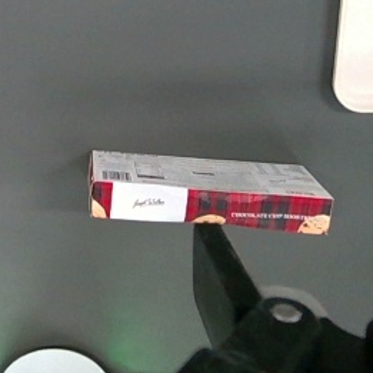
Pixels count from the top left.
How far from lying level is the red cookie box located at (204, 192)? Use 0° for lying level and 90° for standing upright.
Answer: 0 deg
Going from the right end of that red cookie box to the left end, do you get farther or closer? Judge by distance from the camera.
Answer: Closer
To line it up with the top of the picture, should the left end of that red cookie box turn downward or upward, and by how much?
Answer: Turn it 3 deg downward
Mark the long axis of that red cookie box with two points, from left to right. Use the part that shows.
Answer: (86, 185) and (333, 200)
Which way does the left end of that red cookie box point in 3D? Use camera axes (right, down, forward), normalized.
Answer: (-0.98, -0.04, -0.21)
